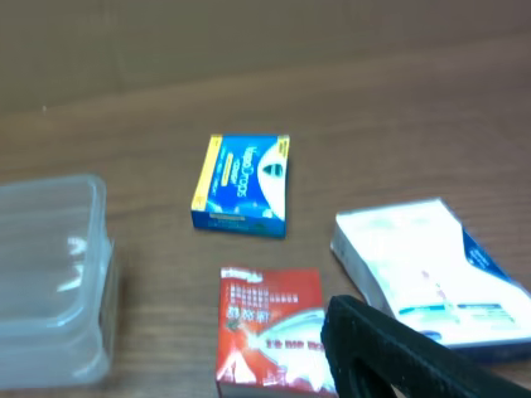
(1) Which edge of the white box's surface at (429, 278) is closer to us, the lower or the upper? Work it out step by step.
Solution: Normal (right, down, forward): x=0.06, y=-0.73, z=-0.68
Result: Lower.
